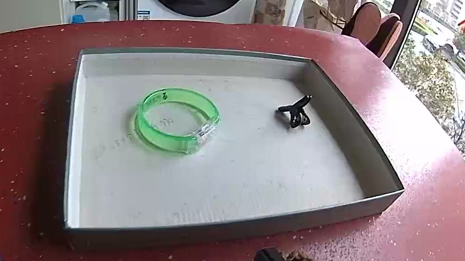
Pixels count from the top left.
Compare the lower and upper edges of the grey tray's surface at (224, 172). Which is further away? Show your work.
Normal (right, down, forward): (0.26, -0.72, -0.64)
Result: upper
